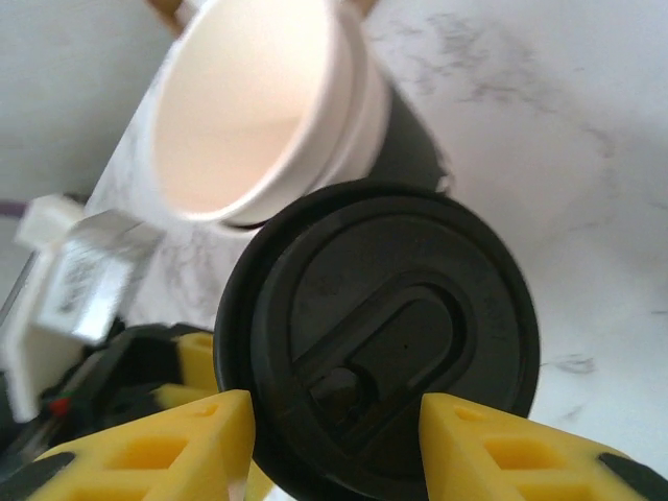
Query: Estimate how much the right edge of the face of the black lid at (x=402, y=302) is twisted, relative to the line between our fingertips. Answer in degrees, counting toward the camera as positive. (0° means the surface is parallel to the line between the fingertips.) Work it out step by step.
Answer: Normal (right, down, forward): x=0.23, y=-0.09, z=-0.97
Line between the fingertips: x=1.00, y=0.00, z=-0.01
Result: -14
